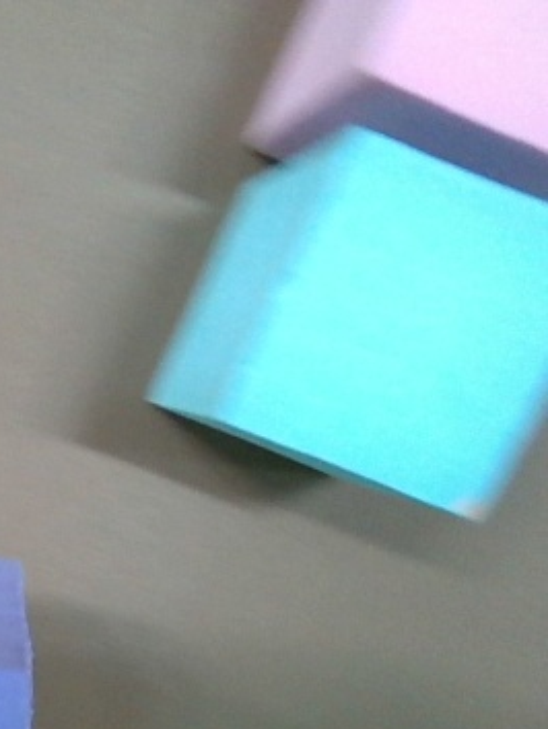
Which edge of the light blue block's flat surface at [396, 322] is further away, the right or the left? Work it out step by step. Normal (right, down, forward): (0.36, 0.03, -0.93)
Result: right
